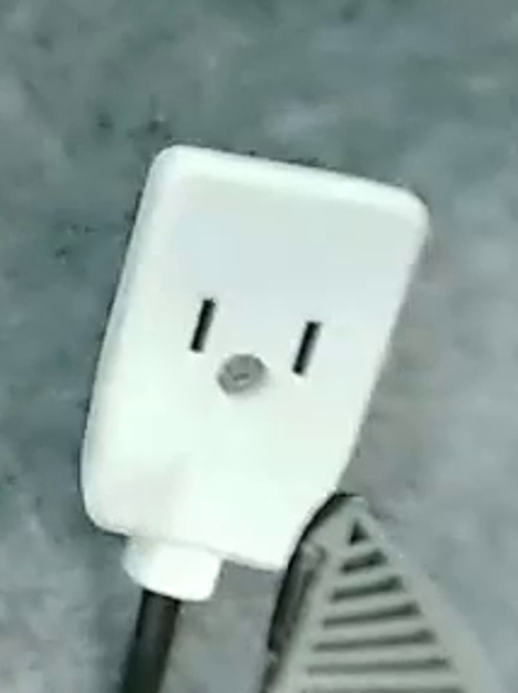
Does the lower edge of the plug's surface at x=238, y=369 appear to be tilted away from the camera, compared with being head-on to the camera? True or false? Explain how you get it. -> Normal (right, down, forward): x=0.11, y=0.19, z=-0.98
Result: True.
